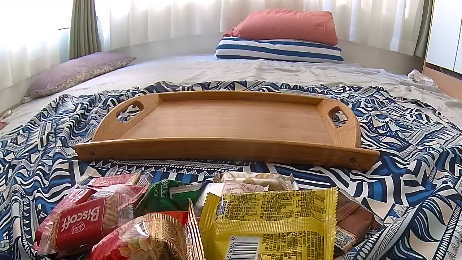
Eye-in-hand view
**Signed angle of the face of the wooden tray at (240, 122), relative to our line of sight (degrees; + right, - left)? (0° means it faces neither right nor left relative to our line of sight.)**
2

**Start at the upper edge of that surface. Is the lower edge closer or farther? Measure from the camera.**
closer

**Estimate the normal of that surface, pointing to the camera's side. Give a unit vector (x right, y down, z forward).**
(-0.01, -0.94, -0.34)

